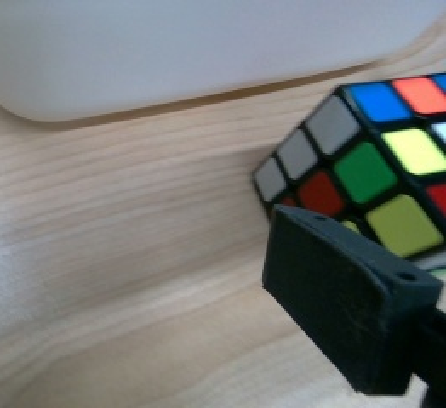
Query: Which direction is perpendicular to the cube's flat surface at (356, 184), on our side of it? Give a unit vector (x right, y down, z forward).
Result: x=-0.83, y=0.16, z=-0.53
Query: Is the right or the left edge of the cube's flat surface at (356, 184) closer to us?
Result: right
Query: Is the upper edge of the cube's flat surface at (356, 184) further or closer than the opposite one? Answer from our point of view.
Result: closer
